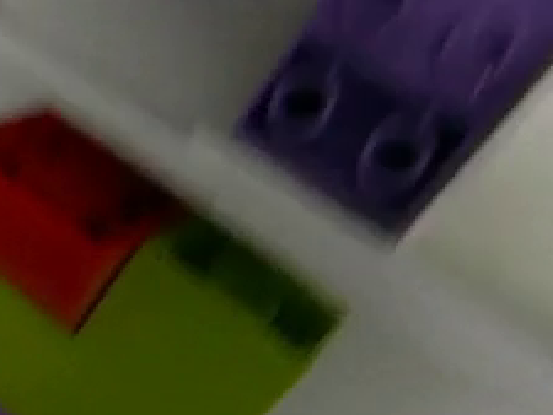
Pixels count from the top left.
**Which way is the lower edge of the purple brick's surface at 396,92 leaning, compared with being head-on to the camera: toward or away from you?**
Toward me

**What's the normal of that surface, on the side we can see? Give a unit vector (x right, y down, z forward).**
(-0.04, -0.14, -0.99)

